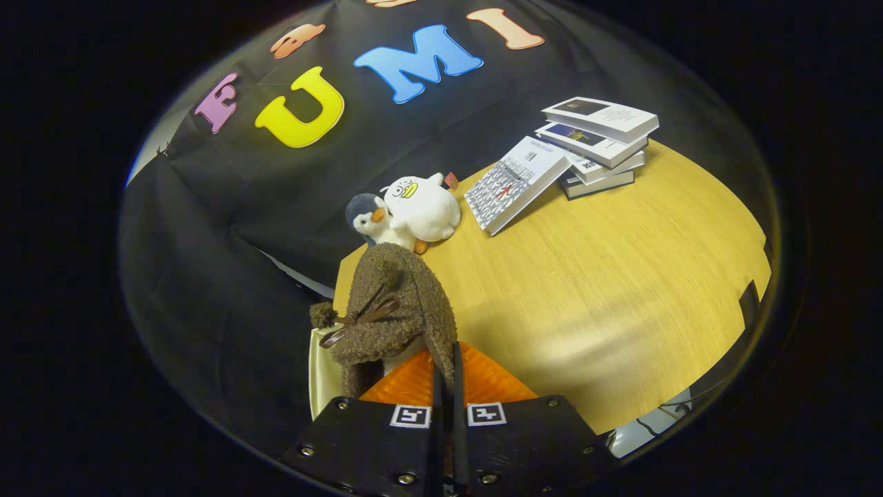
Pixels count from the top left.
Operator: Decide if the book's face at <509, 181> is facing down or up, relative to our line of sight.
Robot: Up.
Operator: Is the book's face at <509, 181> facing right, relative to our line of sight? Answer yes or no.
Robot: No.
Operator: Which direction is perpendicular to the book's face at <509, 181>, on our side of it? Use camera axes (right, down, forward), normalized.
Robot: (-0.77, -0.38, -0.50)
